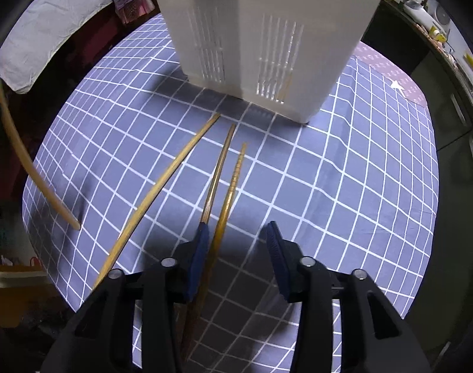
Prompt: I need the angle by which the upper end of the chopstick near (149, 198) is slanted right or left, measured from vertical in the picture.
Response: 35° right.

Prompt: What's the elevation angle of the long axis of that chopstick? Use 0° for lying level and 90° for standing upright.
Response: 1°.

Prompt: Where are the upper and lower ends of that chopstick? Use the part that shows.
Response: (218, 113) and (95, 290)

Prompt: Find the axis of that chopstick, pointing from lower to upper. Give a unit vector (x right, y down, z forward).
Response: x=0.59, y=-0.79, z=0.15

